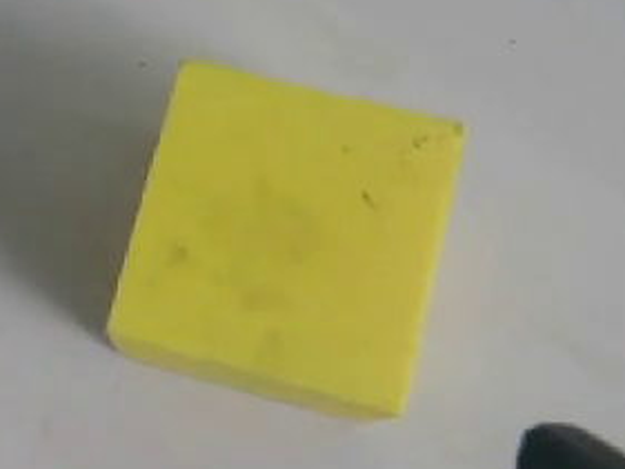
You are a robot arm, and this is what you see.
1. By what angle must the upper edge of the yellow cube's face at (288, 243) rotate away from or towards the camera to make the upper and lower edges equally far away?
turn it 11° towards the camera
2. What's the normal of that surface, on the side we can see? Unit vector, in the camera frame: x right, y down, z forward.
[0.09, -0.19, -0.98]
